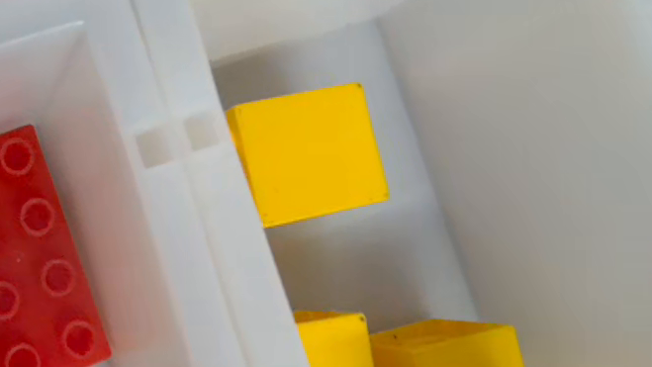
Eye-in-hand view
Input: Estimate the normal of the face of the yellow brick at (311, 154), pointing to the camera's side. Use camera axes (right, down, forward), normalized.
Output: x=0.49, y=-0.12, z=-0.86
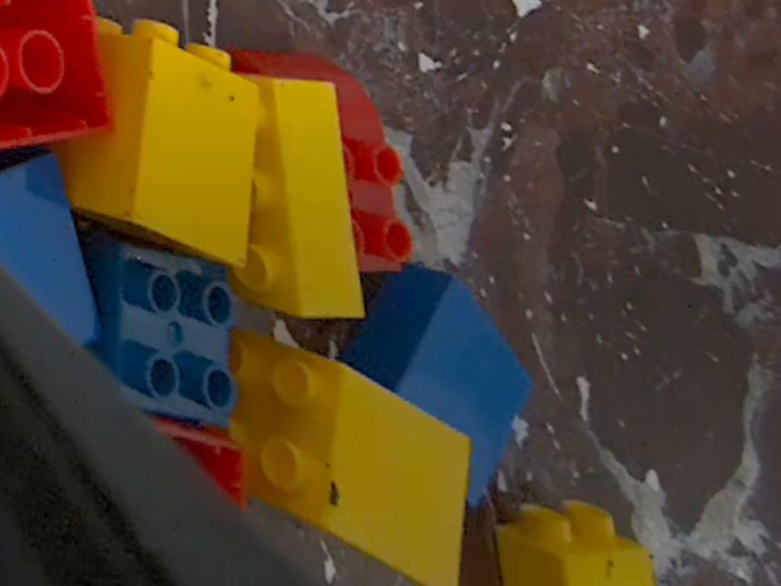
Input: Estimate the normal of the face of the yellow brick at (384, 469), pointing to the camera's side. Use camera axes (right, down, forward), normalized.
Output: x=0.80, y=0.10, z=-0.60
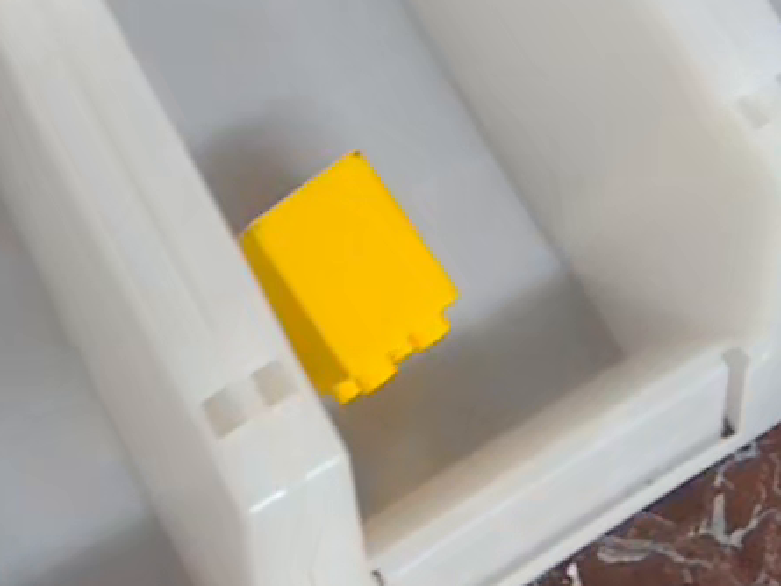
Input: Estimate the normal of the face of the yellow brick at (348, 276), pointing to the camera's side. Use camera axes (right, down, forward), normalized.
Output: x=0.32, y=-0.19, z=-0.93
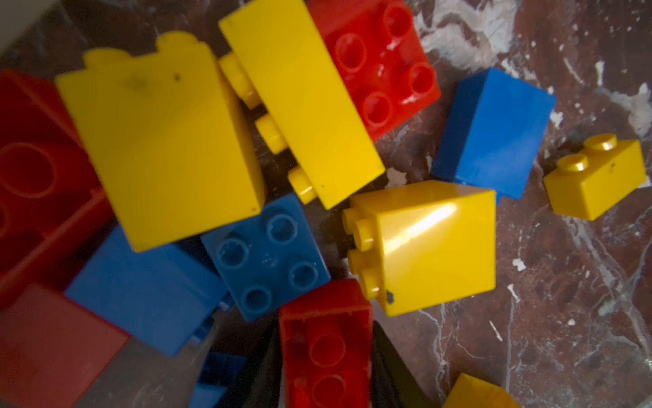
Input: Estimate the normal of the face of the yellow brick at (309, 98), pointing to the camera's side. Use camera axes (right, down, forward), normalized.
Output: x=0.15, y=0.20, z=-0.97
